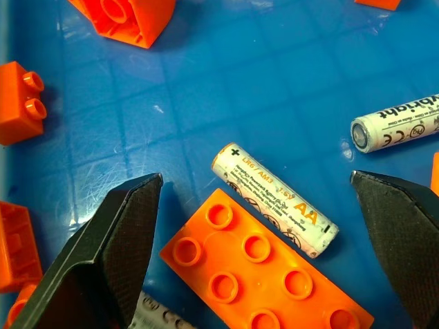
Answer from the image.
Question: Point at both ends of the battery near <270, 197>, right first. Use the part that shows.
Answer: <327, 247> and <219, 151>

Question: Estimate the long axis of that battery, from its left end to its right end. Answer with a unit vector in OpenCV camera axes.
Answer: [0.71, 0.64, -0.30]

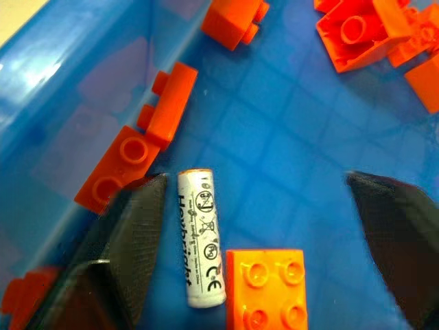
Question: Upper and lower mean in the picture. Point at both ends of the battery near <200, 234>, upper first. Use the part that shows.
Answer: <194, 168> and <207, 308>

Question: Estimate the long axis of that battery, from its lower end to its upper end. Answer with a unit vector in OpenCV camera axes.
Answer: [-0.10, -0.98, 0.19]

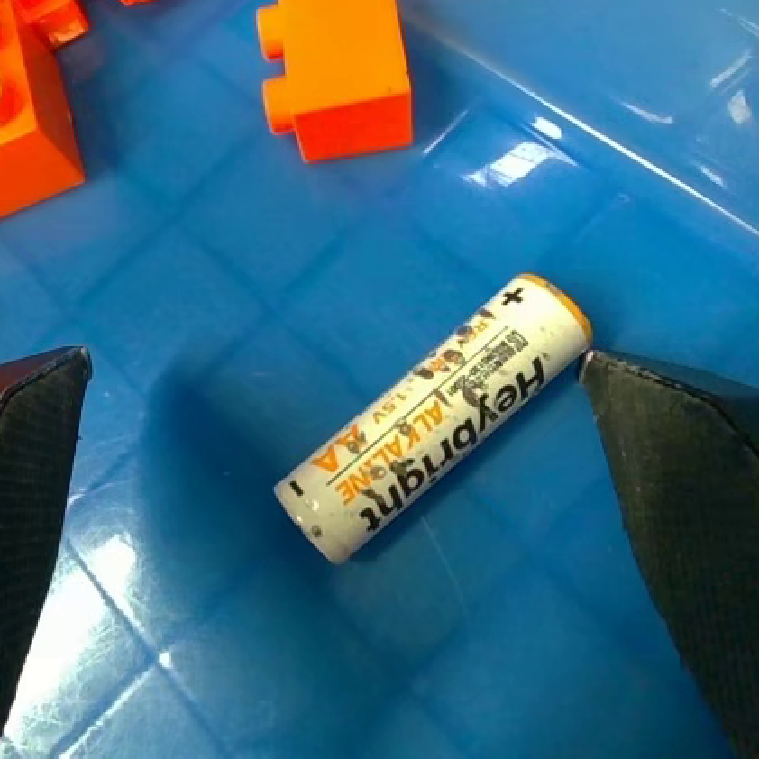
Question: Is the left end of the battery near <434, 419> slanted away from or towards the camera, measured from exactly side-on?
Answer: Towards the camera.

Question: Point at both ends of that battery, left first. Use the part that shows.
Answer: <308, 536> and <565, 295>

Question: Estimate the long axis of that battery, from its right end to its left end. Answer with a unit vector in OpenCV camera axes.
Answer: [-0.72, 0.68, -0.17]

